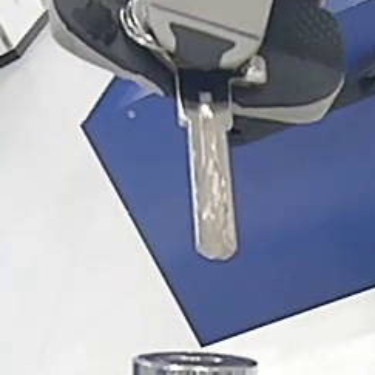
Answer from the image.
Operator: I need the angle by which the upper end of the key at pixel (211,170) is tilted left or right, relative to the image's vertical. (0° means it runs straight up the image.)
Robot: 3° left
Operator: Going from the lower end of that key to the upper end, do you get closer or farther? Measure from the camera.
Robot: Farther
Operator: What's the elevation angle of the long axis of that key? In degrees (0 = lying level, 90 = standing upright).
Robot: 39°
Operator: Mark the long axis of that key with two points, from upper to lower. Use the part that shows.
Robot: (206,72) and (216,260)
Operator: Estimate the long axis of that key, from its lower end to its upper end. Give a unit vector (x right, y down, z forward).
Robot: (-0.04, -0.89, 0.46)
